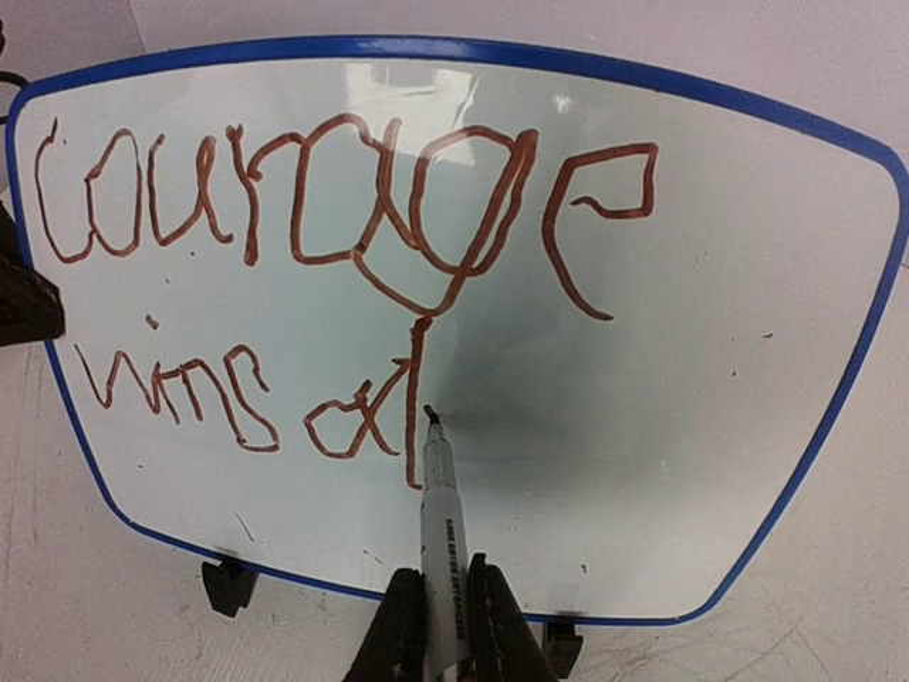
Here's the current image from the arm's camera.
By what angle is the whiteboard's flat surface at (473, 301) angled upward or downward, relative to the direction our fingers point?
down by 1 degree

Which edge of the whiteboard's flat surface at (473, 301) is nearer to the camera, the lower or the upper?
upper

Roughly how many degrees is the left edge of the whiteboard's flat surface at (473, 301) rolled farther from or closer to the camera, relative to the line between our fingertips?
farther by 8 degrees

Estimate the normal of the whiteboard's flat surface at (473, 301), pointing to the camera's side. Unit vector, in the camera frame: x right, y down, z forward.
x=-0.11, y=0.46, z=-0.88

